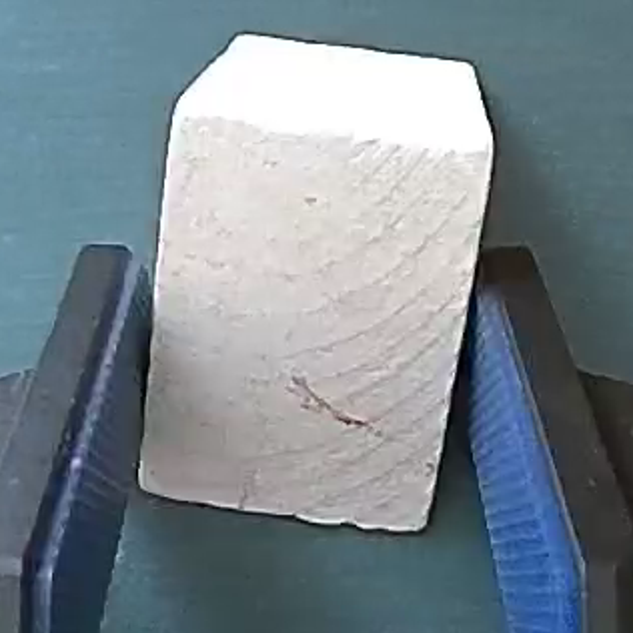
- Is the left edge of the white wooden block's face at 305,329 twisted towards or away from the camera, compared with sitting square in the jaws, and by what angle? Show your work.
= Normal (right, down, forward): [-0.09, 0.41, -0.91]
Line between the fingertips: [1.00, 0.00, 0.02]
Result: 6 deg away from the camera.
